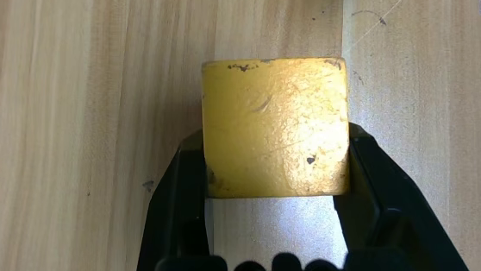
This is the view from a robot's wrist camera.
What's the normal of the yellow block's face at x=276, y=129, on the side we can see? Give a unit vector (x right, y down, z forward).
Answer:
[-0.01, 0.02, -1.00]
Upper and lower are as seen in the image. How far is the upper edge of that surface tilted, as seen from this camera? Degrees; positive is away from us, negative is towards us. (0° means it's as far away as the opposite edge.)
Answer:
0
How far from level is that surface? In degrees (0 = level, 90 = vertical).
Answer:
4°
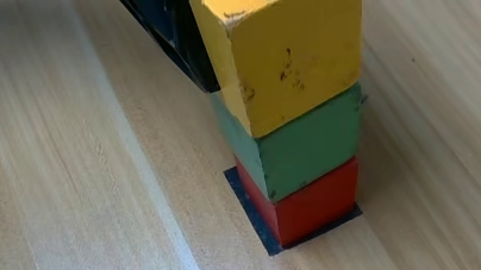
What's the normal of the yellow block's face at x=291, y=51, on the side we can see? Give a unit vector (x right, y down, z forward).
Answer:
[0.45, 0.58, -0.69]
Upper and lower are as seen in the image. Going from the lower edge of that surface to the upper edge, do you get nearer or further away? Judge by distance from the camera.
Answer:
nearer
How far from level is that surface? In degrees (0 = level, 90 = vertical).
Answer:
85°
